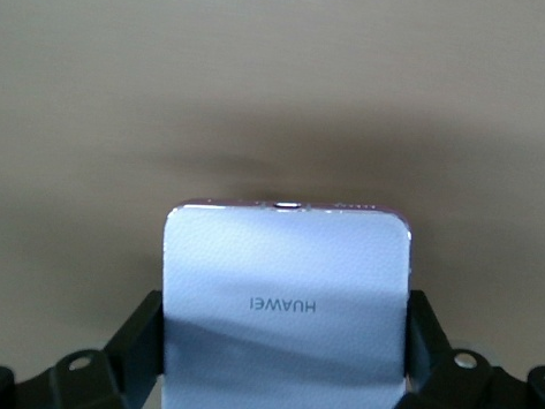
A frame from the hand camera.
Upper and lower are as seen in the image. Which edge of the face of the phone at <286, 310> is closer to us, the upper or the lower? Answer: Upper
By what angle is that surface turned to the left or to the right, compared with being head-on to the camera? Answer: 4 degrees left
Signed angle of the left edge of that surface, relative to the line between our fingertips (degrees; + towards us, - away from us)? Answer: 0
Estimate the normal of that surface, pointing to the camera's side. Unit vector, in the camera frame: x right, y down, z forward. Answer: [-0.10, 0.15, -0.98]
